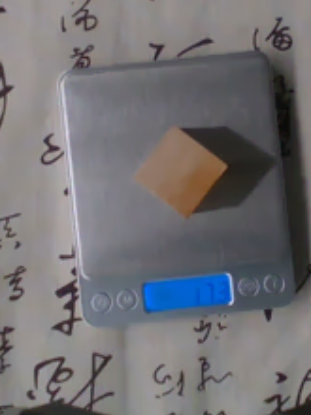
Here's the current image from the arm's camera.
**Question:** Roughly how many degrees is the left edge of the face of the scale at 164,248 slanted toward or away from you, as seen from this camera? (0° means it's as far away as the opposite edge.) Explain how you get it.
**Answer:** Normal (right, down, forward): x=-0.06, y=0.04, z=-1.00
Result: Away from me by 3°.

